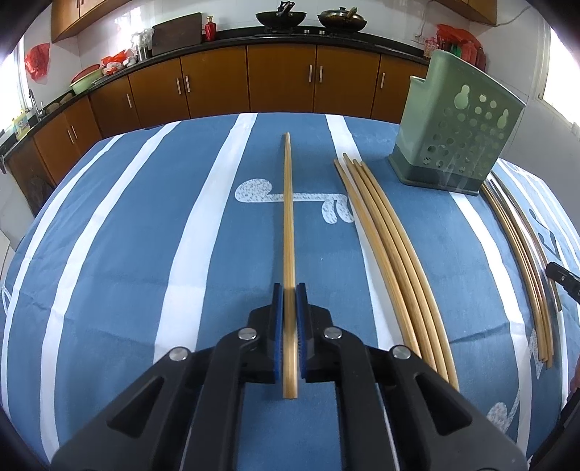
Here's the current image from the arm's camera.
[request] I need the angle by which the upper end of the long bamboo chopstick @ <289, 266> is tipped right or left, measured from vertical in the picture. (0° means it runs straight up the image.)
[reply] Left by 1°.
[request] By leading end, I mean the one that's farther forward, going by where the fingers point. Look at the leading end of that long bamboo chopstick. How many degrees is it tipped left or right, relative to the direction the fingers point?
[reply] Left by 1°.
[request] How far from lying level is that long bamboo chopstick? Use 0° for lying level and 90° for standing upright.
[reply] 1°.
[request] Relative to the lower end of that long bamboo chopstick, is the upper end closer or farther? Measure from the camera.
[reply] Farther.
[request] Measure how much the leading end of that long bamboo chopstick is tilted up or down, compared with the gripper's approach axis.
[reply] Up by 36°.
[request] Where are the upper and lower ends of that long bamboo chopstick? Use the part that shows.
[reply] <287, 132> and <291, 398>
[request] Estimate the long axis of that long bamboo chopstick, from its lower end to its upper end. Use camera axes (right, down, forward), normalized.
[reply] (-0.01, -0.77, 0.63)
